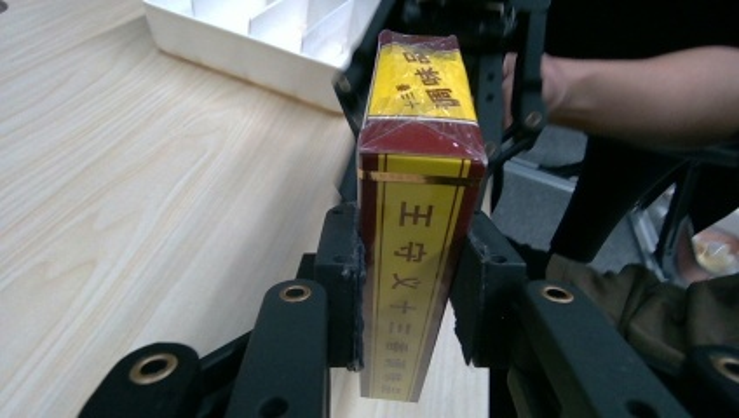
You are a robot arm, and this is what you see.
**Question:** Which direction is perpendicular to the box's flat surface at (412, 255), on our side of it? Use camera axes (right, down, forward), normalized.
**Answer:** [-0.08, 0.58, -0.81]

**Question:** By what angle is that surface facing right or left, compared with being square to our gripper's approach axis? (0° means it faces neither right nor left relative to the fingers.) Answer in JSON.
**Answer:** {"direction": "left", "degrees": 5}

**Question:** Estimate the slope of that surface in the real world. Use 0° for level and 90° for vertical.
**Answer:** 79 degrees

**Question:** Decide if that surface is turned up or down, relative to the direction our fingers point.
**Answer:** Down

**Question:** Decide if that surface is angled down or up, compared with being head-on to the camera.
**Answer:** Down

